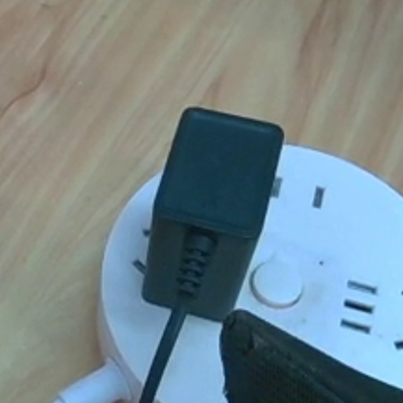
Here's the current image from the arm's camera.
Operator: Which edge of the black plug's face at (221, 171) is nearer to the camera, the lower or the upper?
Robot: the lower edge
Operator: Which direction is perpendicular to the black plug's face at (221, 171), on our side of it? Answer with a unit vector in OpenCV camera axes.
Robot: [0.11, -0.52, -0.85]
